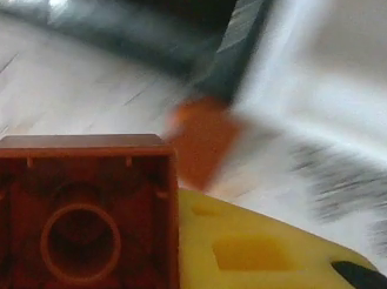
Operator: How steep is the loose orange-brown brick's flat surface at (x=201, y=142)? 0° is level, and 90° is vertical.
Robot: 2°
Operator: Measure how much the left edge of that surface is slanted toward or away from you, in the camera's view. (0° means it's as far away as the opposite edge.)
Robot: toward me by 3°
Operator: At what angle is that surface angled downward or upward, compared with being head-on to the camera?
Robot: upward by 7°
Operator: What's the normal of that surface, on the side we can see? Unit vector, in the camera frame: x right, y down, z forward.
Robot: (0.04, -0.12, -0.99)
